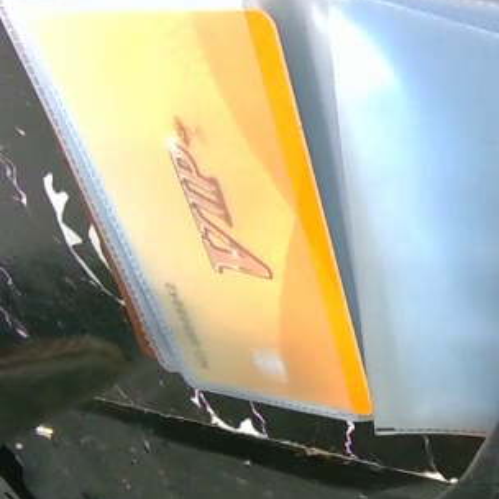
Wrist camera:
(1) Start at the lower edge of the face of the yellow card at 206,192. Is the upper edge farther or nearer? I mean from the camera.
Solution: Nearer.
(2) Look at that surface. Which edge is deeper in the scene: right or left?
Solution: Left.
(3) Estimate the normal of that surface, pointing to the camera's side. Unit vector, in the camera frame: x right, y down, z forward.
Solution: [-0.59, 0.48, -0.65]
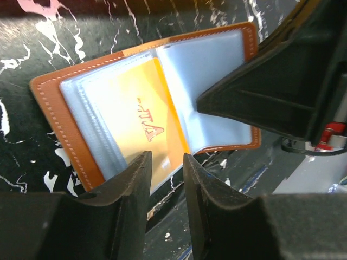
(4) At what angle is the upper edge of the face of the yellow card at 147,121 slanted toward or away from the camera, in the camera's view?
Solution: 5° toward.
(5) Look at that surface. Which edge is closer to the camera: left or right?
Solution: Left.
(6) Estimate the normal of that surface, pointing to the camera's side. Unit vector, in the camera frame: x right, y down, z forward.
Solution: [0.62, 0.11, -0.77]
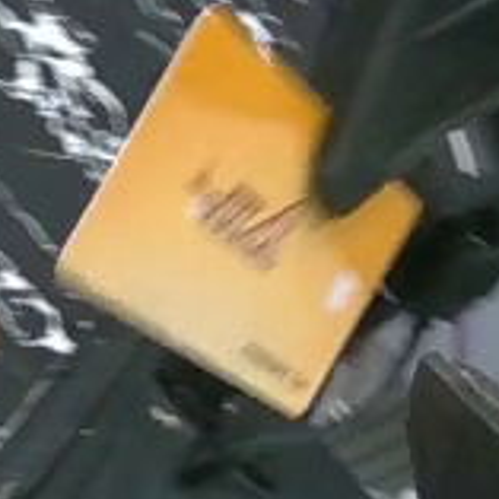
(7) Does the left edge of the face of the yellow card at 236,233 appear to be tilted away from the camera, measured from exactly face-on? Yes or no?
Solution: No.
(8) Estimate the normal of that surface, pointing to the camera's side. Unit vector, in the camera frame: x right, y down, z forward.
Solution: [0.68, 0.28, -0.68]
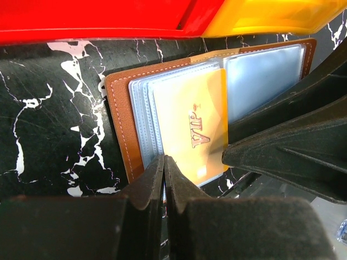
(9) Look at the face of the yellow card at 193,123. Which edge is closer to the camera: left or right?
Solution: Left.
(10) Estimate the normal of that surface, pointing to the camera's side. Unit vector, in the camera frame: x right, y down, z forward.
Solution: [0.47, 0.34, -0.82]
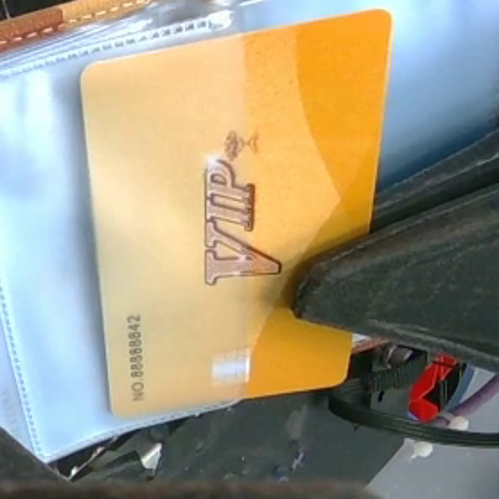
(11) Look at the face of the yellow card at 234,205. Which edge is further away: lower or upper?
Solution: Lower.
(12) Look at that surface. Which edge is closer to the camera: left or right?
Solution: Left.
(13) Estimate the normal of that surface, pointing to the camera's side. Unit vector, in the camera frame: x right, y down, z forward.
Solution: [0.39, 0.48, -0.79]
